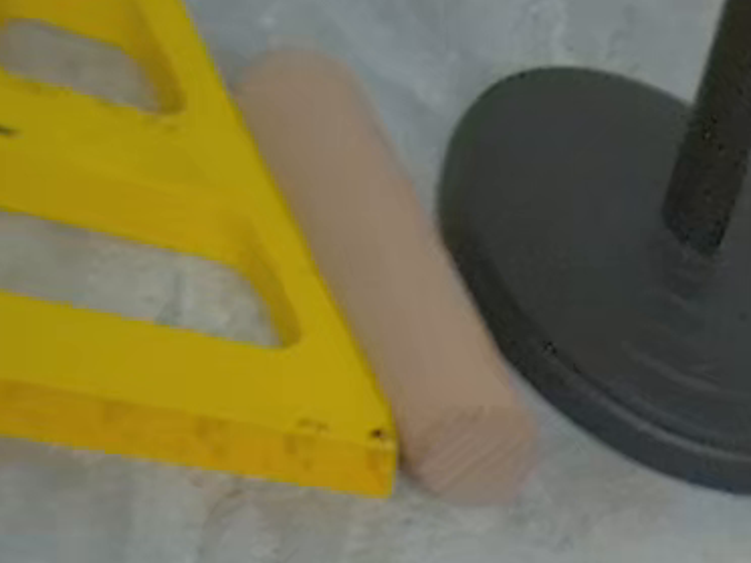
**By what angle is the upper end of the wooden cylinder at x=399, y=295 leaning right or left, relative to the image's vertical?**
left by 27 degrees

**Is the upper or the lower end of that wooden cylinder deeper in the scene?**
upper

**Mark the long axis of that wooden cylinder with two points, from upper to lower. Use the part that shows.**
x=276, y=50 and x=502, y=501

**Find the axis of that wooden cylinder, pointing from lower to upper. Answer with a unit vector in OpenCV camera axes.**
x=-0.29, y=-0.67, z=0.69

